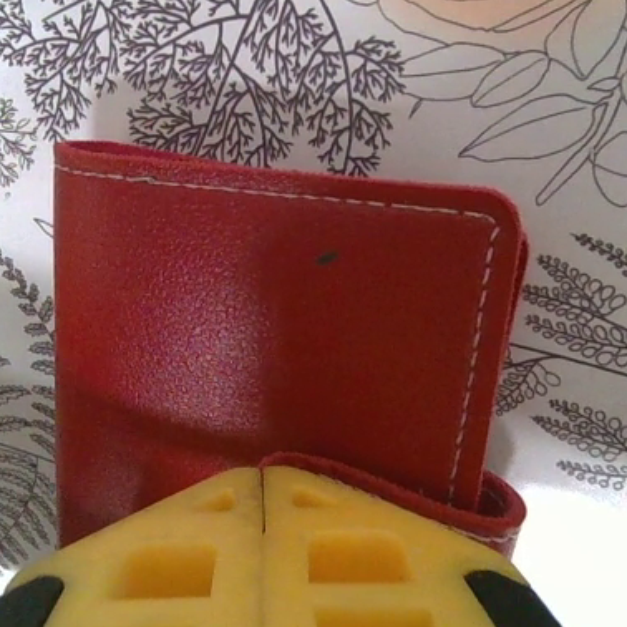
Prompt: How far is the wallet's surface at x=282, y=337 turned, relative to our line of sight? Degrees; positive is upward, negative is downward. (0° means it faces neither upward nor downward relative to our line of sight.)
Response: -22

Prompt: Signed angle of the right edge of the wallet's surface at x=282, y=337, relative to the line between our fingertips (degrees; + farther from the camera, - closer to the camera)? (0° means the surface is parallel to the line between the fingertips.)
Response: -21

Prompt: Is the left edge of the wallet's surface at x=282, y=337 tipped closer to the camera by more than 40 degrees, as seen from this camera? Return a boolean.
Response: False

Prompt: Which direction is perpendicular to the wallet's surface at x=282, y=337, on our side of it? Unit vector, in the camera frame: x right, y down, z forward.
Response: x=-0.28, y=0.32, z=-0.91

